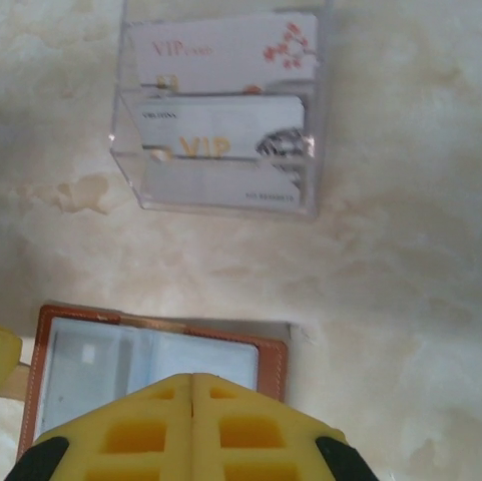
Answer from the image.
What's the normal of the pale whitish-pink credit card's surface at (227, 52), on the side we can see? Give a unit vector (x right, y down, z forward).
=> x=-0.24, y=0.54, z=-0.81
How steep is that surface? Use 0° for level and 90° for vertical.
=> 43 degrees
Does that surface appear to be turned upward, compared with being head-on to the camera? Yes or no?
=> no
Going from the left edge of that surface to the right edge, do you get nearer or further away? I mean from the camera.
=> nearer
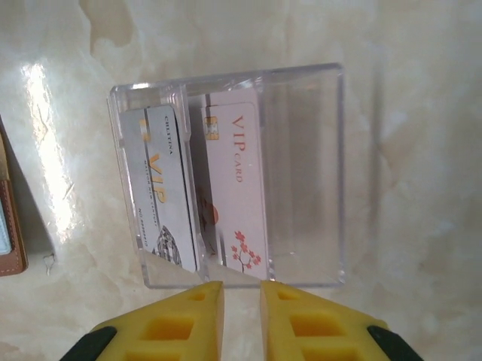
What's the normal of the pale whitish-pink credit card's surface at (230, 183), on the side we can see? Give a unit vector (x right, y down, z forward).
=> x=-0.62, y=0.23, z=-0.75
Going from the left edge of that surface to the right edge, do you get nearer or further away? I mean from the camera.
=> nearer
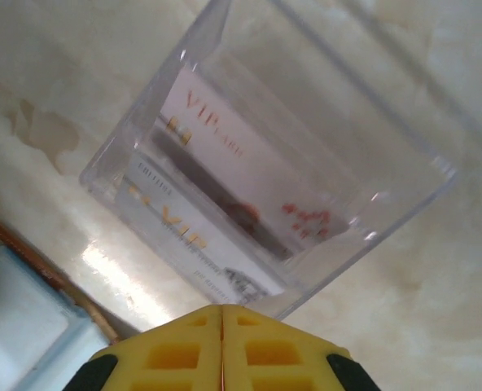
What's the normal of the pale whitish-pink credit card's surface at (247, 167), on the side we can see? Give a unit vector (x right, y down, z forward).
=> x=-0.45, y=0.57, z=-0.69
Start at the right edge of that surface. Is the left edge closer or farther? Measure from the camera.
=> farther
